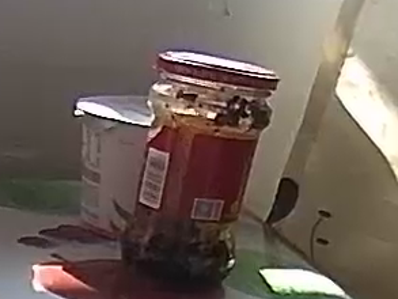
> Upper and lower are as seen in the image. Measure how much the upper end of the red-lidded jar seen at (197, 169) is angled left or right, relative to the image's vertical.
Right by 14°.
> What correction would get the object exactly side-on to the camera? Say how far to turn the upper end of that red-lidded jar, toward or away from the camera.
Turn it away from the camera by 12°.
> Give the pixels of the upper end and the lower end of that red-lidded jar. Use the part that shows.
(226, 58) and (169, 282)
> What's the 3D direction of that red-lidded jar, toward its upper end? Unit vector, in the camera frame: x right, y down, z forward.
(0.22, -0.96, -0.18)
